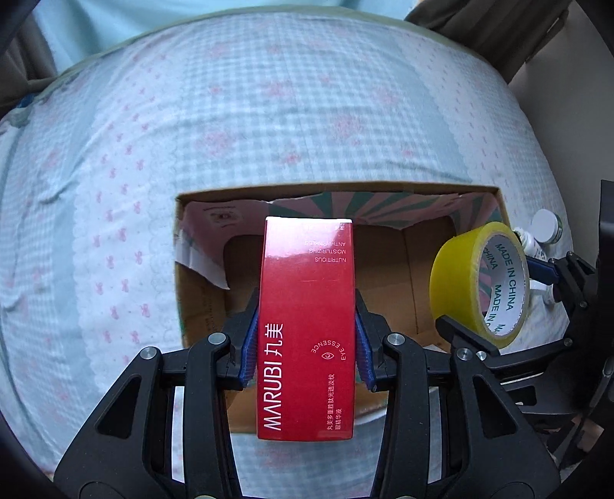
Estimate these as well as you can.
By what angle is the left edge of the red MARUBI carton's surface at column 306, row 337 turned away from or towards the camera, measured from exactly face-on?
3 deg towards
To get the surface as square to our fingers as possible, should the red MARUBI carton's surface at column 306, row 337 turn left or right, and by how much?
turn it 4 deg left
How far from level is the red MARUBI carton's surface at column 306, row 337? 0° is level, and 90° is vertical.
13 deg
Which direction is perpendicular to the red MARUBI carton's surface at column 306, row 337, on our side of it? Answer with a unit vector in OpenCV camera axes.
(0.06, -0.33, -0.94)
